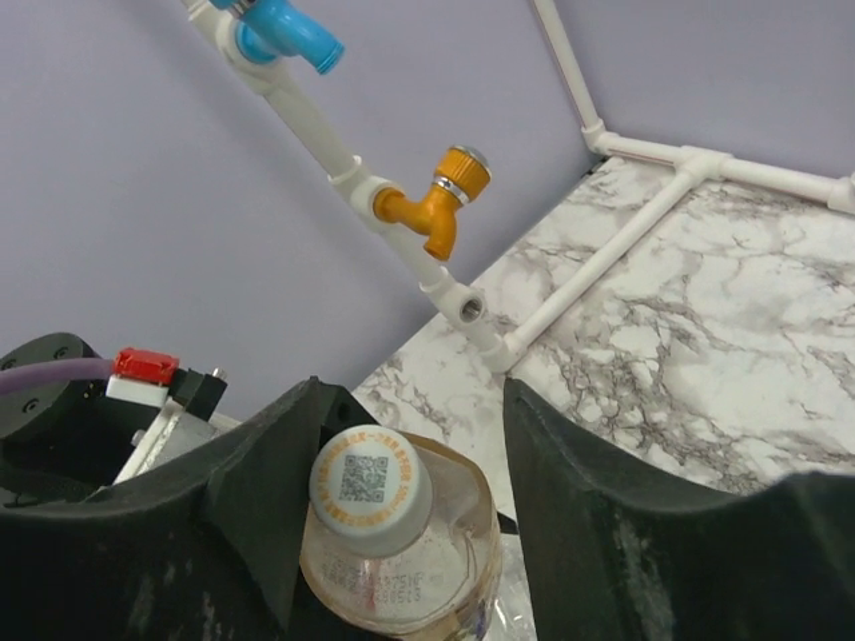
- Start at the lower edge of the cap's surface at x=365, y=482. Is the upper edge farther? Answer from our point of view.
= yes
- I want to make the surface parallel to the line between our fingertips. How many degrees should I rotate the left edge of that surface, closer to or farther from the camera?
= turn it closer to the camera by 1 deg
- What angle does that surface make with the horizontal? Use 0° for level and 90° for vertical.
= 30 deg
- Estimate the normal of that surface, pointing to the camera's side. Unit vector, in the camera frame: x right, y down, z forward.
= x=-0.04, y=-0.49, z=-0.87
